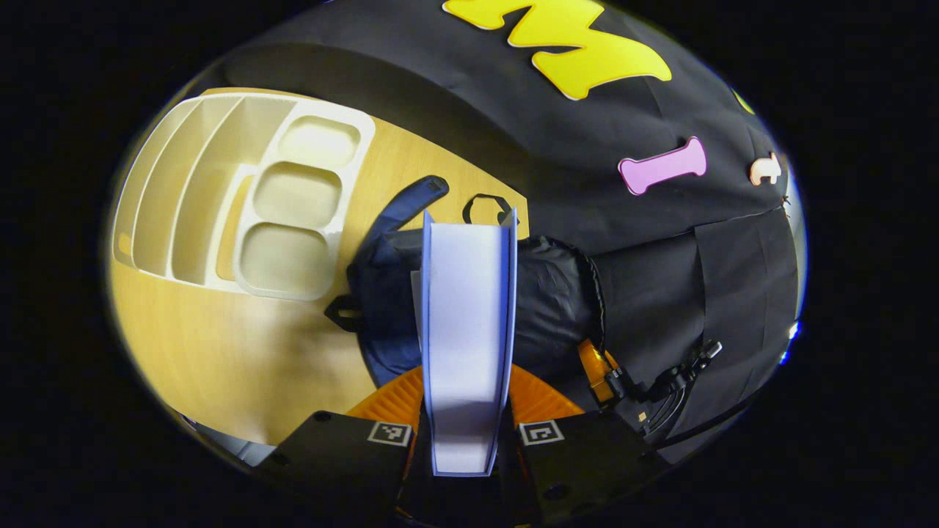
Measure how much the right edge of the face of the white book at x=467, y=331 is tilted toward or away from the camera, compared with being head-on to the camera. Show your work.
Normal (right, down, forward): [0.04, -0.04, -1.00]
Result: Away by 2 degrees
